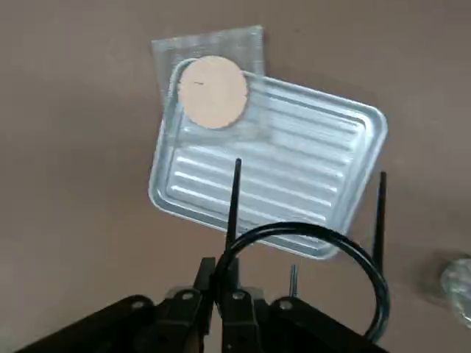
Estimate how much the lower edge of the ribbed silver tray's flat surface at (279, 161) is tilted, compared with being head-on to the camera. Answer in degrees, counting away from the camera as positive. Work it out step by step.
Normal (right, down, forward): [-0.13, 0.20, -0.97]
Result: 9
